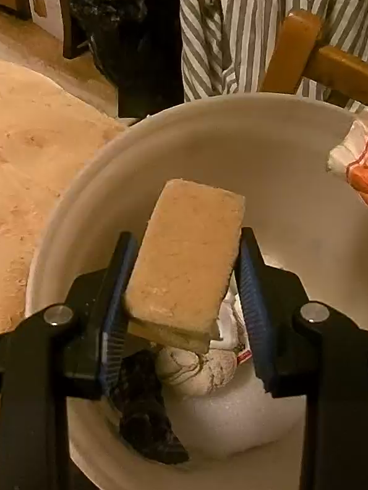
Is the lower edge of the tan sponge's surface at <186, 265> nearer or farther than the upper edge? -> nearer
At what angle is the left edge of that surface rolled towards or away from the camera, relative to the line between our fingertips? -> 6 degrees towards
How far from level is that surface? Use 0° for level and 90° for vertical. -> 8 degrees
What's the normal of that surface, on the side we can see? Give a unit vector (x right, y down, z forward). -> (0.10, -0.47, -0.88)
